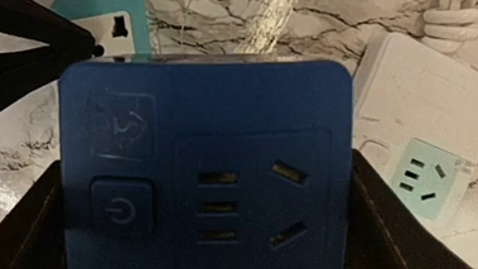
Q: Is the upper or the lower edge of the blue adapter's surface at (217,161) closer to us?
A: Upper.
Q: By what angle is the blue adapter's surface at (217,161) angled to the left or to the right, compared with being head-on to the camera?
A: 2 degrees right.
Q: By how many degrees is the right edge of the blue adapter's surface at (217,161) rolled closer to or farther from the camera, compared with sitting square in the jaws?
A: 1 degree closer.
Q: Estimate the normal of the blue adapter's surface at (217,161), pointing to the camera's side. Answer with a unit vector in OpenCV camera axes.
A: (0.09, 0.18, -0.98)
